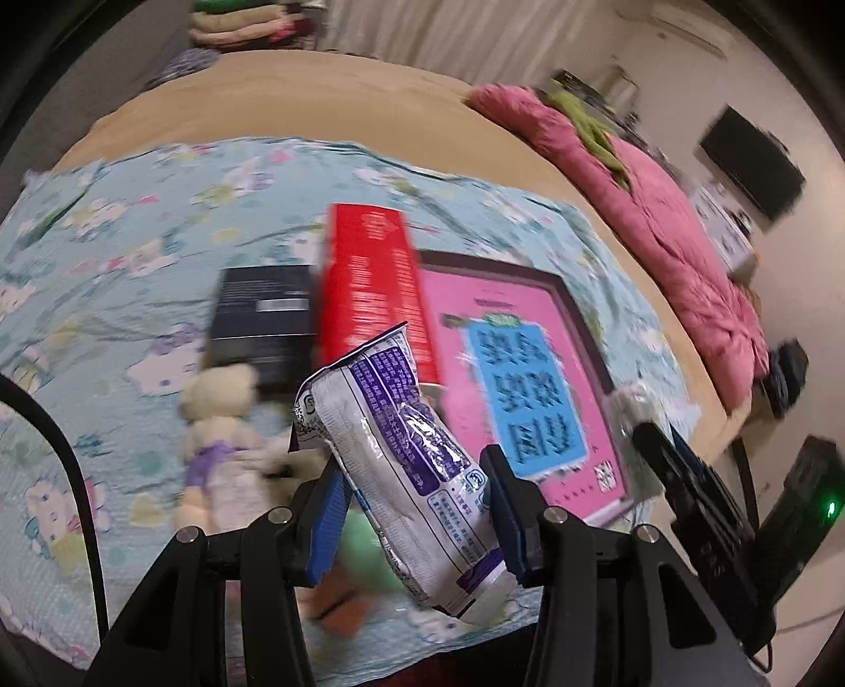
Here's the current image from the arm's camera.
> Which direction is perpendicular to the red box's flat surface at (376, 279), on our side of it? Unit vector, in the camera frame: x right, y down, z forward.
[0.30, -0.56, -0.77]
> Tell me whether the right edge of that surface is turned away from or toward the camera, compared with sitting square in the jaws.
Away from the camera
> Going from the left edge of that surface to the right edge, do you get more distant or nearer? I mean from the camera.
More distant
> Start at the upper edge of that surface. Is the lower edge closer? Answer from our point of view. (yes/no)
Yes
